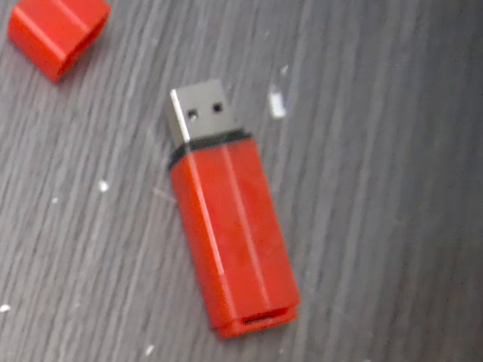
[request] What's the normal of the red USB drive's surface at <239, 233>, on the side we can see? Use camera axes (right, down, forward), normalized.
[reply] [0.55, -0.41, -0.73]
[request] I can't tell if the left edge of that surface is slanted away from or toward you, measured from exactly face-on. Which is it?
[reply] Toward
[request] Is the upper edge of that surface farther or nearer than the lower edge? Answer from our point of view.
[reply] Farther
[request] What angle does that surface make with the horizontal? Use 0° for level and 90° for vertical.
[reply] 1 deg
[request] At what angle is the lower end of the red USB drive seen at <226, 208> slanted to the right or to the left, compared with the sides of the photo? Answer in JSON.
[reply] {"direction": "right", "degrees": 16}
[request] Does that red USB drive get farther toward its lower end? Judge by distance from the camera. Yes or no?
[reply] No
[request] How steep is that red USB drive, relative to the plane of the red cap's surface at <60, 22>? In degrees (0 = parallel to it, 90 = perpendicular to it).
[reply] 2 deg
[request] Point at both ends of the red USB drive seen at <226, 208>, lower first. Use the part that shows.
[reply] <261, 330> and <189, 79>
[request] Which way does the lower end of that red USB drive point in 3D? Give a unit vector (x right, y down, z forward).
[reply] [0.34, 0.89, -0.29]
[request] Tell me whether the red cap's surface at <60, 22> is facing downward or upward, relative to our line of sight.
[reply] Up
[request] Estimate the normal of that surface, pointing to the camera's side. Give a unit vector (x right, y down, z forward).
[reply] [0.45, -0.39, -0.80]
